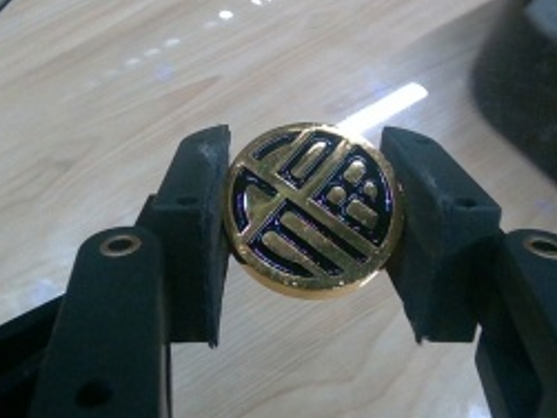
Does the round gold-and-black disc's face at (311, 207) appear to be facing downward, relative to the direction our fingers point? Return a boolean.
False
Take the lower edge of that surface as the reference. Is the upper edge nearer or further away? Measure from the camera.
Further away
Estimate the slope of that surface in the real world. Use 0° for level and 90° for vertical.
9 deg
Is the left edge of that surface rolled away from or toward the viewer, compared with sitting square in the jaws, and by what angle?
3 deg away
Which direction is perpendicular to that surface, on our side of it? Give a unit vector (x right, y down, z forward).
[-0.02, -0.29, -0.96]
